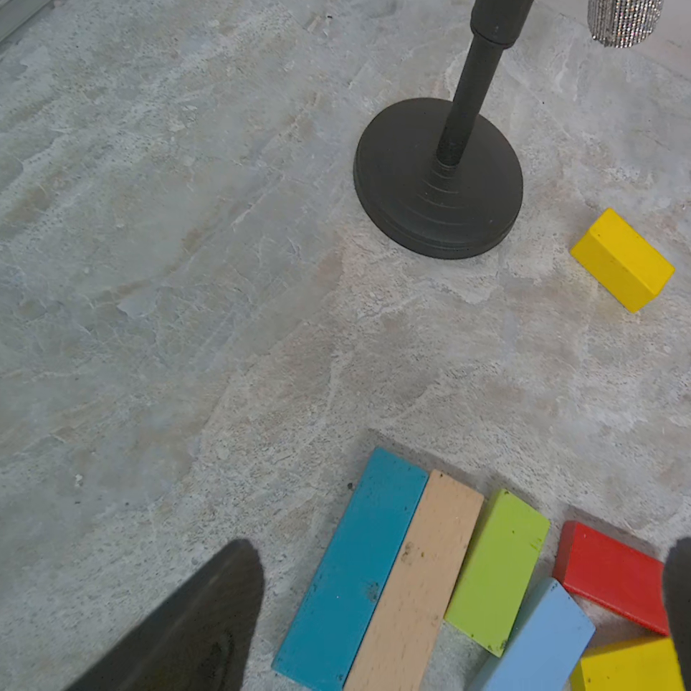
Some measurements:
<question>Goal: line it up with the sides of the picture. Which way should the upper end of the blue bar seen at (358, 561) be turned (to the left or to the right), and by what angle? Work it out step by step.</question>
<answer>Ends: upper (404, 458); lower (302, 686)
Result: turn it 24° left</answer>
